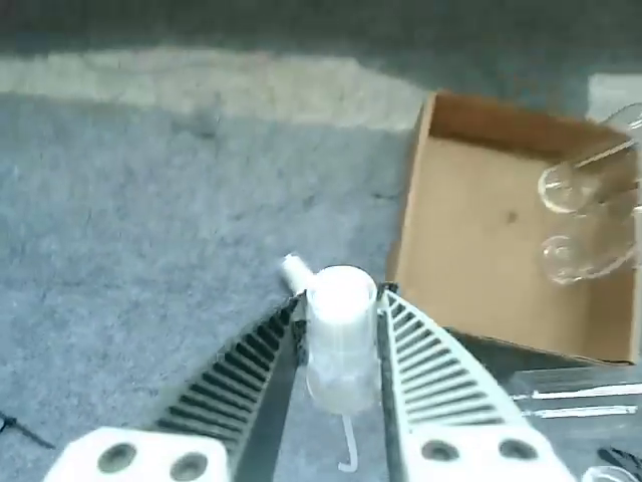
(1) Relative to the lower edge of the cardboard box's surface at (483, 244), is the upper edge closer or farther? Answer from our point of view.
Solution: Farther.
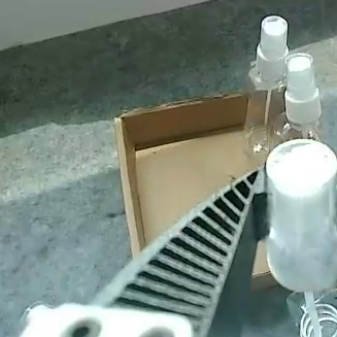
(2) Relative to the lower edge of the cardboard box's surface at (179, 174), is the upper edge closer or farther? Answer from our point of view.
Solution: Farther.
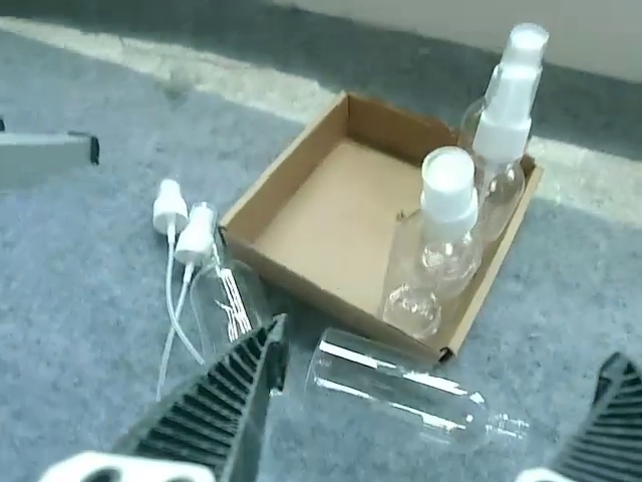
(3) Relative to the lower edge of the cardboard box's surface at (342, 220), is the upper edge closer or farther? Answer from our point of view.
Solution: Farther.
